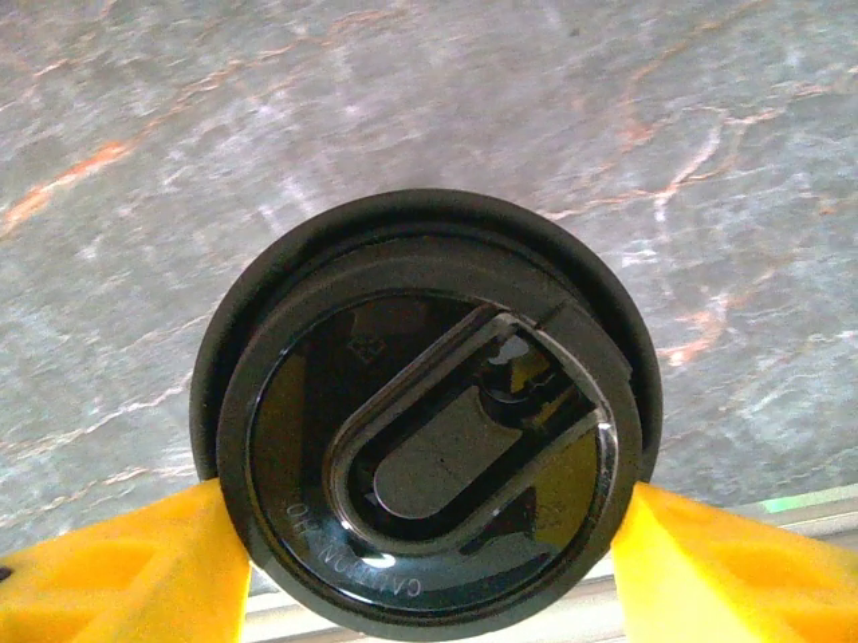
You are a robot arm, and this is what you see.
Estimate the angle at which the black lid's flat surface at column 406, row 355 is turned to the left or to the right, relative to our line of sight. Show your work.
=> Normal (right, down, forward): x=0.00, y=0.21, z=-0.98
Result: 2 degrees left
